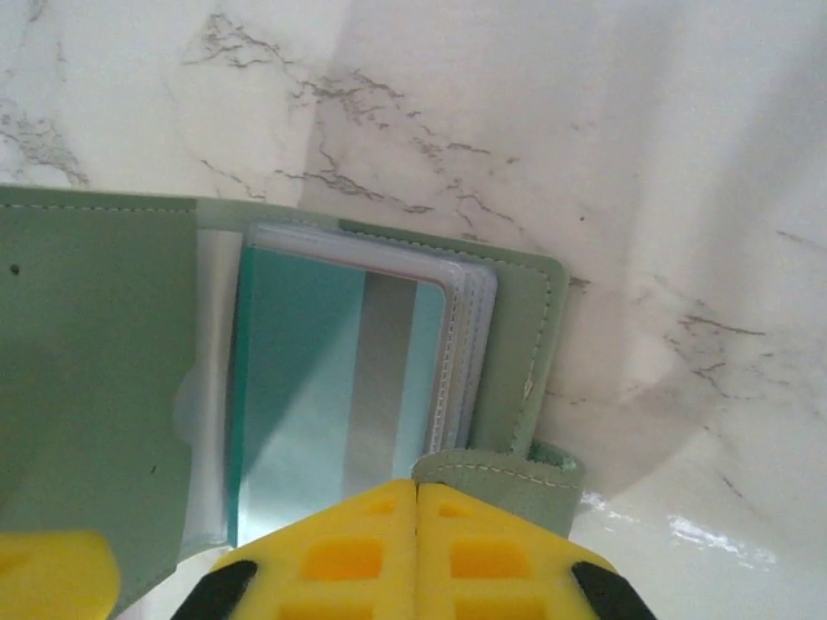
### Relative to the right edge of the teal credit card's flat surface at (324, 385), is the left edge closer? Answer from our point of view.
No.

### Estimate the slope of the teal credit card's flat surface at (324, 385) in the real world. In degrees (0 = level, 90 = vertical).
5 degrees.

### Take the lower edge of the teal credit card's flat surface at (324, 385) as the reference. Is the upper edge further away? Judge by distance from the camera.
No.

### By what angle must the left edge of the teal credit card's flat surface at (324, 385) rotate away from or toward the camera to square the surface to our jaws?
Turn it toward the camera by 21 degrees.

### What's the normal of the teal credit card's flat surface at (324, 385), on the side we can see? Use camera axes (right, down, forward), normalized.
x=-0.37, y=0.16, z=-0.91

